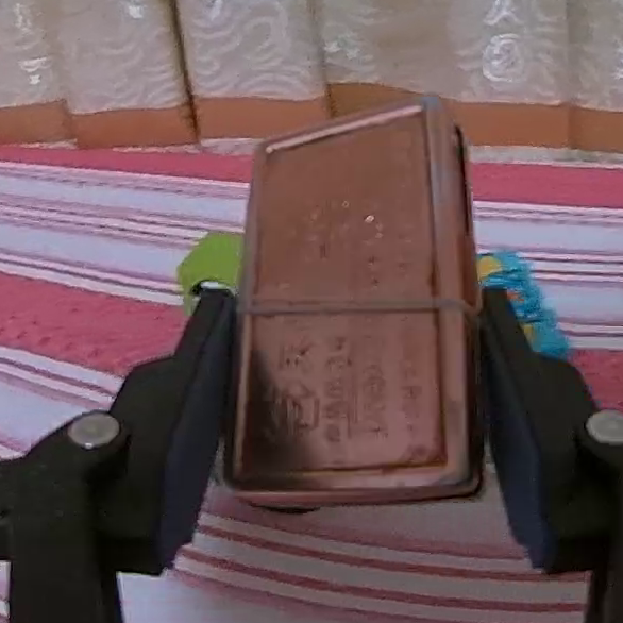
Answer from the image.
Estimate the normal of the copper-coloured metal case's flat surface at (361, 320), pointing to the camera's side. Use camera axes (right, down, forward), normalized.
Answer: x=-0.37, y=-0.33, z=-0.87
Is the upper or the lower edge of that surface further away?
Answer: The upper edge
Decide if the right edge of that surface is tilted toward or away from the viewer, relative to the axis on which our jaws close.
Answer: Toward
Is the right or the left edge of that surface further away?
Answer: The left edge
